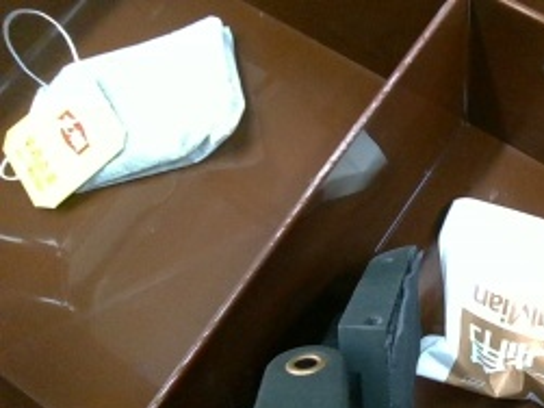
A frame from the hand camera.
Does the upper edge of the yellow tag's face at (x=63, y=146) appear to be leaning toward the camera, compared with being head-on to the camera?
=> No.
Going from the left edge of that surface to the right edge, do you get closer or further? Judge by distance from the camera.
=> Closer.
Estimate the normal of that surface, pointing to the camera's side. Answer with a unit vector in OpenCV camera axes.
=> x=-0.45, y=-0.24, z=-0.86
